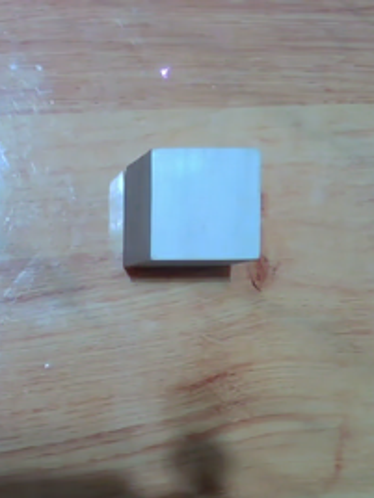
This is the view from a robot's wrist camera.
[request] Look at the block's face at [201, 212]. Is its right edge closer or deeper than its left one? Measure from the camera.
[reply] deeper
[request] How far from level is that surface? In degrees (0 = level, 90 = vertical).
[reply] 1 degree
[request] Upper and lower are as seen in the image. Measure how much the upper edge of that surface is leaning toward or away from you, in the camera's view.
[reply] 8 degrees away
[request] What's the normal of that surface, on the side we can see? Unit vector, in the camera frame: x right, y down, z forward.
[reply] x=0.31, y=-0.09, z=-0.95
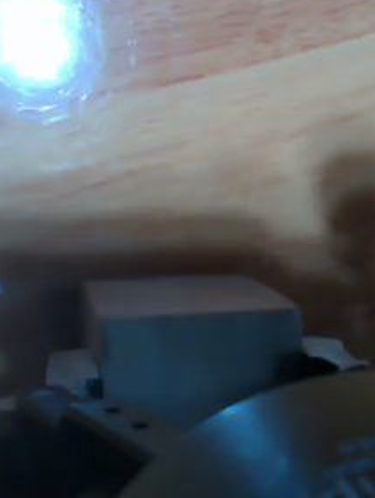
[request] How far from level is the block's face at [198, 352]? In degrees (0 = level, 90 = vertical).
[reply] 12 degrees
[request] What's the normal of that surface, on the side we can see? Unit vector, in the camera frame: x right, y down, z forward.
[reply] x=0.22, y=-0.07, z=-0.97
